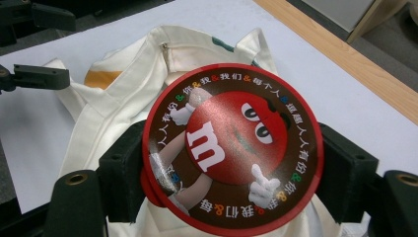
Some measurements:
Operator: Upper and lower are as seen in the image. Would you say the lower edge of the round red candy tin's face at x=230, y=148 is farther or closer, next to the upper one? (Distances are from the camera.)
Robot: closer
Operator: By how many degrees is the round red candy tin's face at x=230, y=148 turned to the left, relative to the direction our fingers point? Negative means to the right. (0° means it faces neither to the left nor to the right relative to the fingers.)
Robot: -1
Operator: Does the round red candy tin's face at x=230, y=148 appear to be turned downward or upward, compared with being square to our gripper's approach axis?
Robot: upward
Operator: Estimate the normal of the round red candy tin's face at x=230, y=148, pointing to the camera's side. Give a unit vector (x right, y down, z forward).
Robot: x=0.03, y=-0.37, z=-0.93
